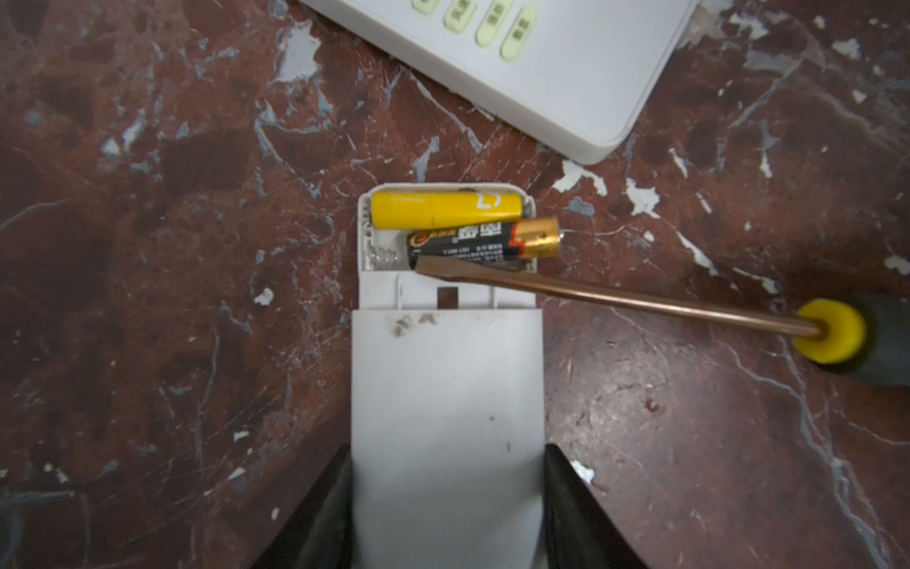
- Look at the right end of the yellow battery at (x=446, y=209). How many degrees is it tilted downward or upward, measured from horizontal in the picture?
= upward by 3°
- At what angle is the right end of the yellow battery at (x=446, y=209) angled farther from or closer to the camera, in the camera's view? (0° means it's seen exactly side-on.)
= closer to the camera by 5°
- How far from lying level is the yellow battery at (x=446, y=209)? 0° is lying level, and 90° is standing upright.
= 3°
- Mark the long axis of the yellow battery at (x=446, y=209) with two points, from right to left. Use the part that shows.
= (x=522, y=205) and (x=371, y=213)
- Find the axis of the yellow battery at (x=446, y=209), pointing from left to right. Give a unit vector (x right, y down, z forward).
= [1.00, -0.03, -0.07]
